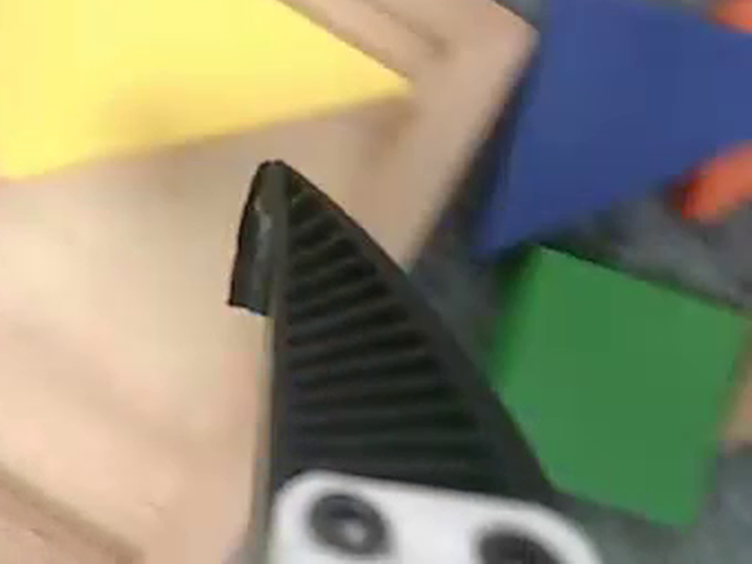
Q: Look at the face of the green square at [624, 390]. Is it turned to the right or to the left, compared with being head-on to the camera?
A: right
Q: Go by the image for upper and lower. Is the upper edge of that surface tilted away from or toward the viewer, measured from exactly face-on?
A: toward
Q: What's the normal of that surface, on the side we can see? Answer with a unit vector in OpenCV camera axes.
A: [0.26, 0.27, -0.93]
